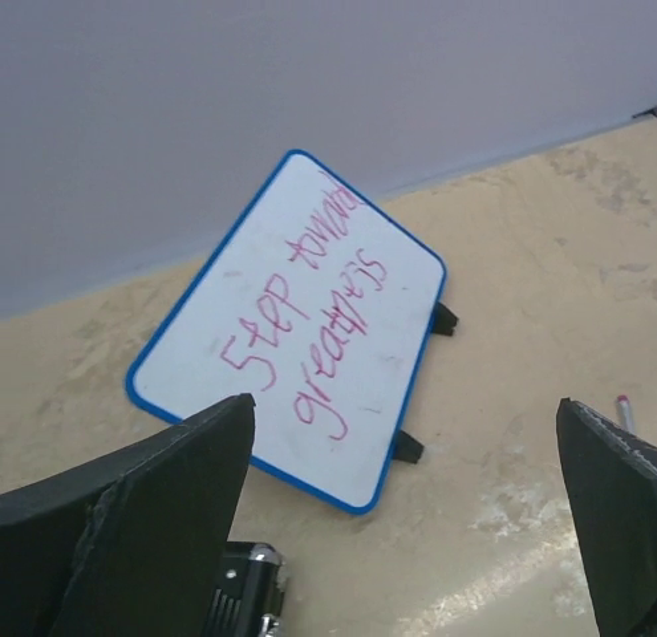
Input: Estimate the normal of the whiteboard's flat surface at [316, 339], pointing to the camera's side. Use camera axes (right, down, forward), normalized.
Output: x=0.48, y=-0.38, z=-0.79
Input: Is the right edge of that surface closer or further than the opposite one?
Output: further
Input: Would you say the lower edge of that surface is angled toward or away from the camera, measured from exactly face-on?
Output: toward
